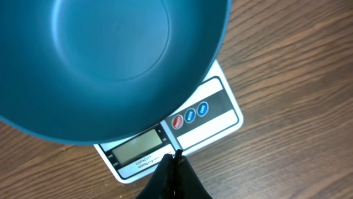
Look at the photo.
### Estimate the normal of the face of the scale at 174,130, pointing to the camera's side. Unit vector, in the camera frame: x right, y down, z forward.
(0.02, 0.18, -0.98)

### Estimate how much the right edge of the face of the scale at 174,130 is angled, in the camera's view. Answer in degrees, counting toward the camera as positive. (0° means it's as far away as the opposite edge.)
-1

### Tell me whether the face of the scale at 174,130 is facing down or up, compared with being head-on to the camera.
Down.

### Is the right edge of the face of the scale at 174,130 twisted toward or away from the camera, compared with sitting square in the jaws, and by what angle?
2 degrees away from the camera.

